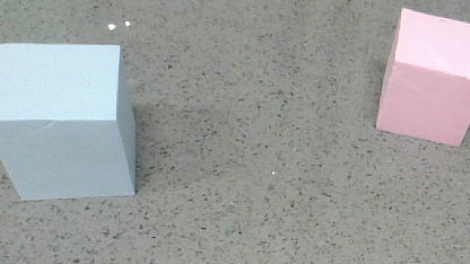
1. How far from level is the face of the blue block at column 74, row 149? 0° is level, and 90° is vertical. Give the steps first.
Normal (right, down, forward): [0.07, 0.71, -0.71]
Up: [0.00, -0.71, -0.70]
Result: 90°.
